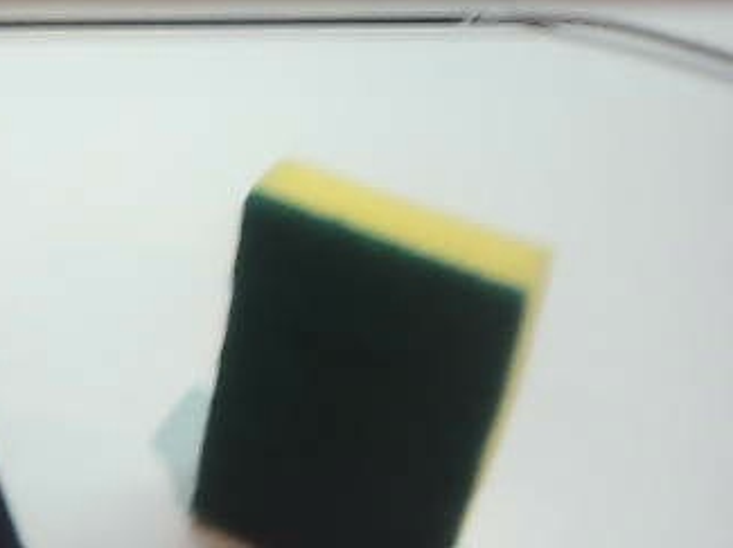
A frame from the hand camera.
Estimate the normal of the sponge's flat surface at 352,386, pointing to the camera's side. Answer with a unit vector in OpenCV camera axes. [-0.30, 0.40, -0.87]
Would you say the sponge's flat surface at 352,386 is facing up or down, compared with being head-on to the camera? down
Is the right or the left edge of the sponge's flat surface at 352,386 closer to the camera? right
